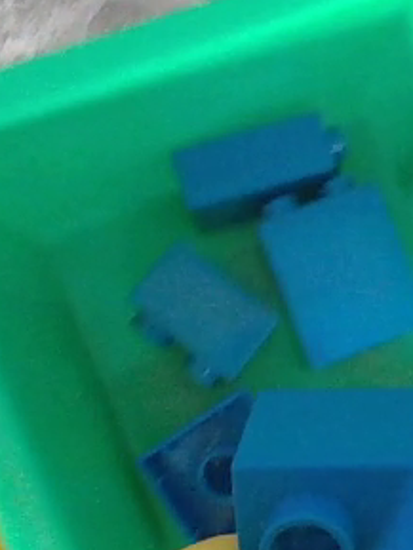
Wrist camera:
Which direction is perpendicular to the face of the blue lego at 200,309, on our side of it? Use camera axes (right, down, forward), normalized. [-0.11, -0.08, -0.99]
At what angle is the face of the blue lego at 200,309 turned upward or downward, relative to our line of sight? up by 2 degrees
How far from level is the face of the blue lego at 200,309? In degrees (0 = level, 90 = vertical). 3 degrees
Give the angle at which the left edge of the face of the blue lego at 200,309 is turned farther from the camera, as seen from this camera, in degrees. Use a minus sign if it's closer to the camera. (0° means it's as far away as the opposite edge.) 7
